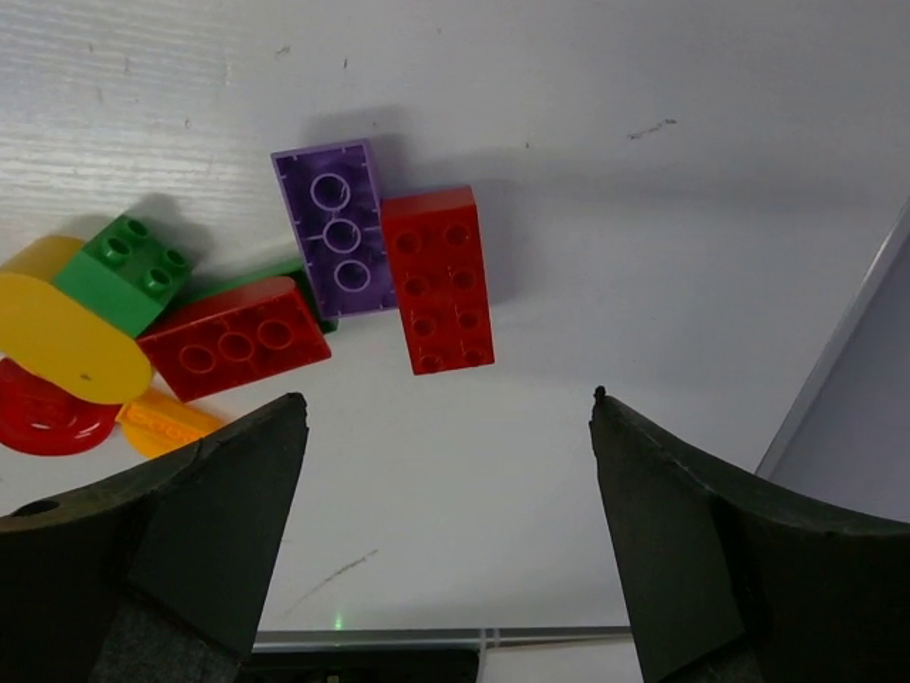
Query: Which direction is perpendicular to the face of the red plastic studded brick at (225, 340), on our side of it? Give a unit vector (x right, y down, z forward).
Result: [0.08, 0.53, -0.84]
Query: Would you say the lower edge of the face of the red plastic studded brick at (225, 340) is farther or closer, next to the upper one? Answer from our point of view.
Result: Farther
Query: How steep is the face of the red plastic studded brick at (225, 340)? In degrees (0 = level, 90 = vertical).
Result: 1°
